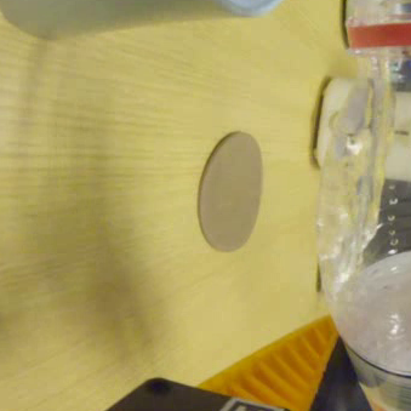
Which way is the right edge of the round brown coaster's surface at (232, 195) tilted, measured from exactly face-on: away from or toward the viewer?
Away from the viewer.
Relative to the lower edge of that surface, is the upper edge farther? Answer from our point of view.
No.
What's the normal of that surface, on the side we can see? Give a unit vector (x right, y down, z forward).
[0.80, 0.14, -0.58]
